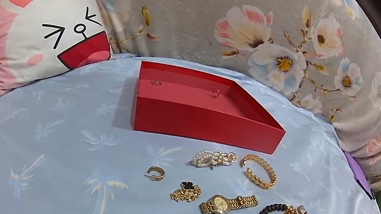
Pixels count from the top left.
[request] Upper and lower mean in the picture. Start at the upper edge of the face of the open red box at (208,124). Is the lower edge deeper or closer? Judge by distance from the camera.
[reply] Deeper.
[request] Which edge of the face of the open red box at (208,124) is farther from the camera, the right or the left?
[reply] Right.
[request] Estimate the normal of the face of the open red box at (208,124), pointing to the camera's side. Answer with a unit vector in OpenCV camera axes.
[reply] (0.18, 0.45, -0.88)
